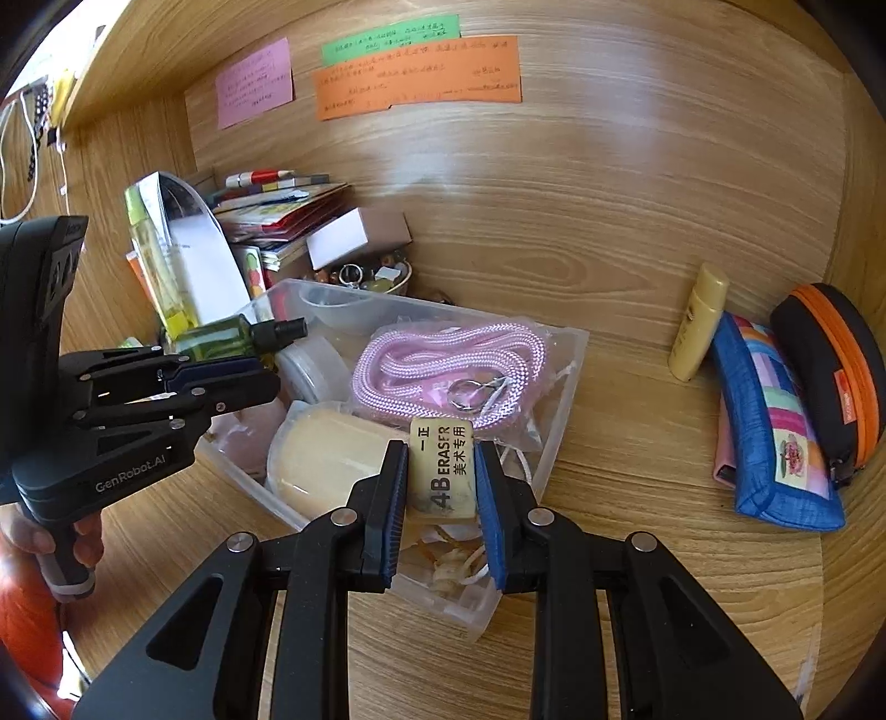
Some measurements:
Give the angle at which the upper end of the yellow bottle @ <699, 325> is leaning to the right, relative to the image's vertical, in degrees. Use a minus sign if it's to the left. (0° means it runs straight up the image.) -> 21
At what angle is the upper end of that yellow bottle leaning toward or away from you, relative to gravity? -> 1° toward me
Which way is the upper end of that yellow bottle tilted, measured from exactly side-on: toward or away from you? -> toward me
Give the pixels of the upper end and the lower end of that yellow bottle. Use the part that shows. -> <717, 269> and <675, 378>
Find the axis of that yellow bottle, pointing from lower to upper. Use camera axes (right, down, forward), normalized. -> x=-0.07, y=-0.76, z=-0.65
